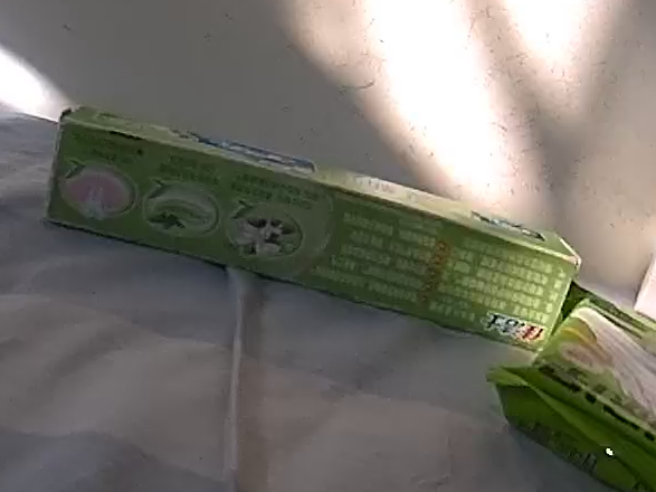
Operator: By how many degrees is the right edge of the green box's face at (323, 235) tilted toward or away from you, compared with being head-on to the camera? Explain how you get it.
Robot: Normal (right, down, forward): x=0.09, y=0.27, z=-0.96
Result: 5° away.
